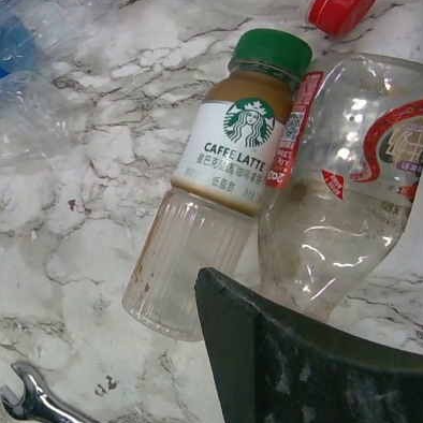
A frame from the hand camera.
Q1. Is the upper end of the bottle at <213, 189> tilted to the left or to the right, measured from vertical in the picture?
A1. right

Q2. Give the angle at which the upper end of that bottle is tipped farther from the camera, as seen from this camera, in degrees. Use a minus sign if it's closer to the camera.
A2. 4

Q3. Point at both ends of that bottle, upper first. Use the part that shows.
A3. <287, 33> and <148, 326>

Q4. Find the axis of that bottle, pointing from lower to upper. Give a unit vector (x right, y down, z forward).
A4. (0.42, -0.91, 0.01)

